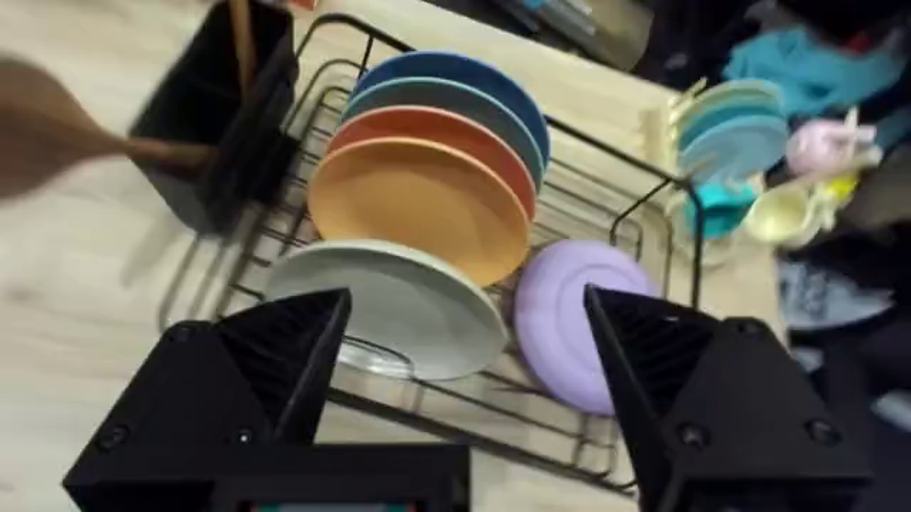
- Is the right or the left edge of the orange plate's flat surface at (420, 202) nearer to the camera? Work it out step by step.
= Normal (right, down, forward): x=-0.14, y=0.75, z=-0.64
Result: right
